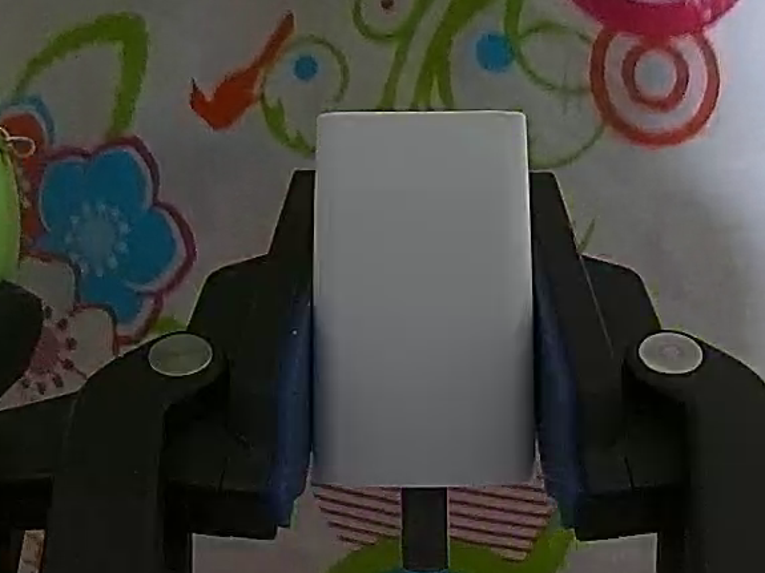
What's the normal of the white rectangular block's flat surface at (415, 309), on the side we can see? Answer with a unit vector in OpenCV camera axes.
x=-0.13, y=0.01, z=-0.99
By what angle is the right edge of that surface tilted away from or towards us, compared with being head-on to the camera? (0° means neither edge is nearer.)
towards by 5 deg
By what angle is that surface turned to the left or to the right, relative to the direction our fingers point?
left by 6 deg
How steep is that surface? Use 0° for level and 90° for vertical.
3 deg
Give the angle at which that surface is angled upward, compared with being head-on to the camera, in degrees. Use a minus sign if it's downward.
-2
